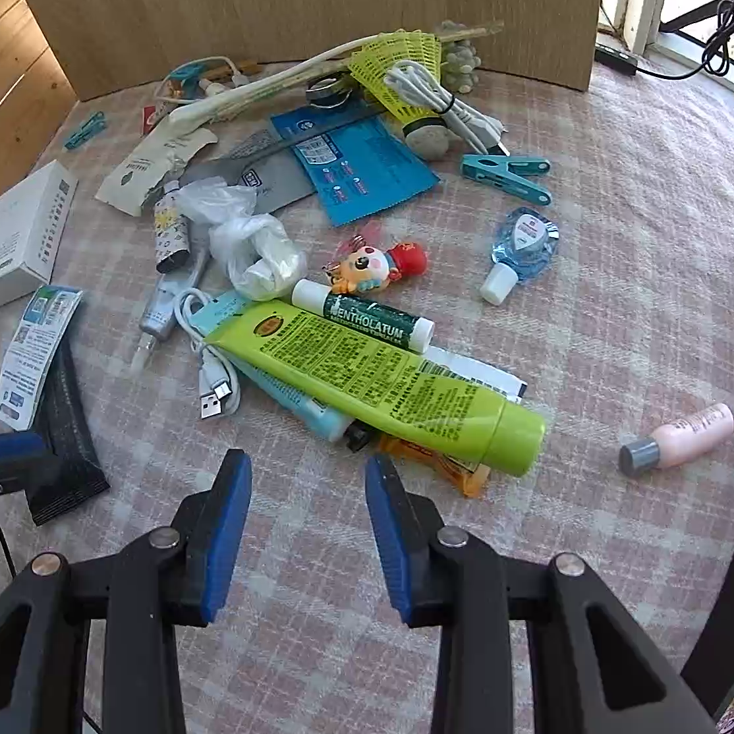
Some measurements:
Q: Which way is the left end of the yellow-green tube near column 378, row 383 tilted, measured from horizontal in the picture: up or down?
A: up
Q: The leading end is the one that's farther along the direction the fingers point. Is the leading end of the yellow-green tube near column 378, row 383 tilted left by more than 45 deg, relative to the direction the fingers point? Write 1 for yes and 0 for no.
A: 1
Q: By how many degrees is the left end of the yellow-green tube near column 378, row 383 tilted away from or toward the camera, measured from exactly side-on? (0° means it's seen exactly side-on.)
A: 22 deg away from the camera
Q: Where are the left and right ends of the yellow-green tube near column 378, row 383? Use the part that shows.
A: column 218, row 310 and column 536, row 456
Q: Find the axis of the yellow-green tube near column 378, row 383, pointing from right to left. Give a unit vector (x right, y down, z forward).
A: [-0.86, -0.38, 0.34]
